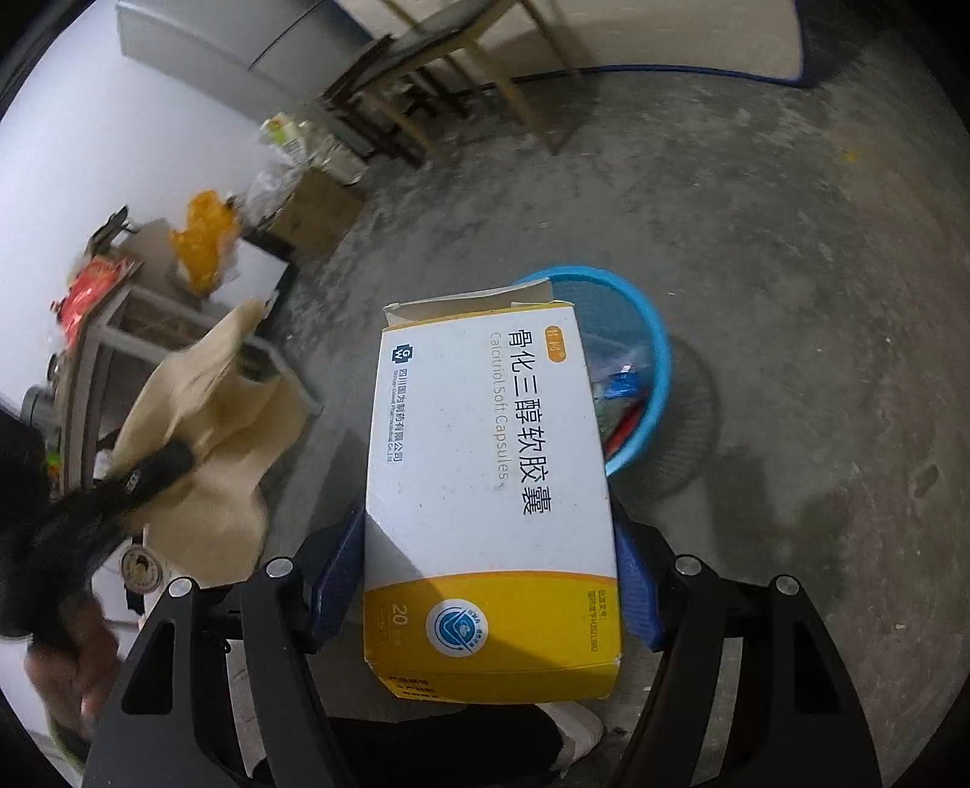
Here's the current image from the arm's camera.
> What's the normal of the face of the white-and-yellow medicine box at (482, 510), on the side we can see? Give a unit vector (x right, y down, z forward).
x=-0.13, y=-0.50, z=-0.86
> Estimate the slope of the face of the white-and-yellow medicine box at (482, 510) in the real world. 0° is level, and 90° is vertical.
28°
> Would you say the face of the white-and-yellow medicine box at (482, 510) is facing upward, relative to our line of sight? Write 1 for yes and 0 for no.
1
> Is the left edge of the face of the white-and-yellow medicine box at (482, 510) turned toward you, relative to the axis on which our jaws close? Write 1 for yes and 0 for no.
0
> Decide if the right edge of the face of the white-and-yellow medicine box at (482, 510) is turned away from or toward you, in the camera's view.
toward
